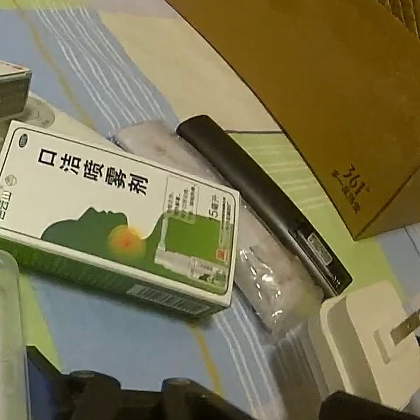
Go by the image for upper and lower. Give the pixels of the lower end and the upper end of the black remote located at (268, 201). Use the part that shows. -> (338, 296) and (187, 114)
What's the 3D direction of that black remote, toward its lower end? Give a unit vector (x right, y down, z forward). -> (0.65, 0.73, -0.22)
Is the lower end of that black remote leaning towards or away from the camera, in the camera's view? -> Towards
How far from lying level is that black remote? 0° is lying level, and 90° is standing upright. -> 1 degree
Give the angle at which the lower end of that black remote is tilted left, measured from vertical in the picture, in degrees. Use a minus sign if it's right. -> -40
